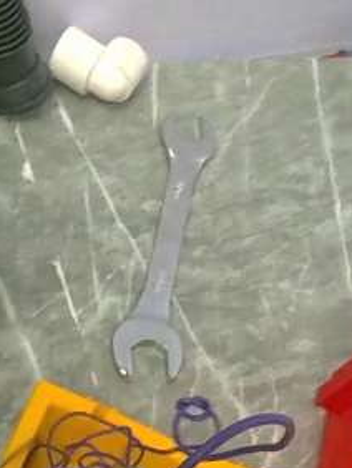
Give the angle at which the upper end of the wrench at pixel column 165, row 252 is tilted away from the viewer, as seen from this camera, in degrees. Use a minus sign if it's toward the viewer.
37

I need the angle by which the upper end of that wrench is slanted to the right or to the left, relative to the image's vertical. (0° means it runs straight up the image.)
13 degrees to the right.

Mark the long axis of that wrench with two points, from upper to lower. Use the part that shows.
column 197, row 116 and column 135, row 380

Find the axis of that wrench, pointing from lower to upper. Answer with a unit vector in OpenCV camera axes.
(0.18, -0.78, 0.60)

